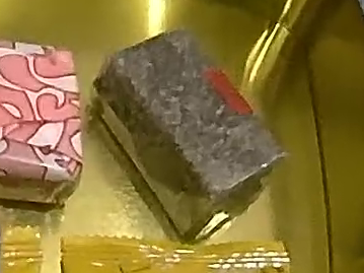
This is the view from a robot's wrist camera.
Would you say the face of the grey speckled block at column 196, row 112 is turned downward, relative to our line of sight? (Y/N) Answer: N
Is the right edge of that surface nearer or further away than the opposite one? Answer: Further away
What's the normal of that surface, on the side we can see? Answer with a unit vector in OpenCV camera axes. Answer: (0.31, -0.55, -0.78)
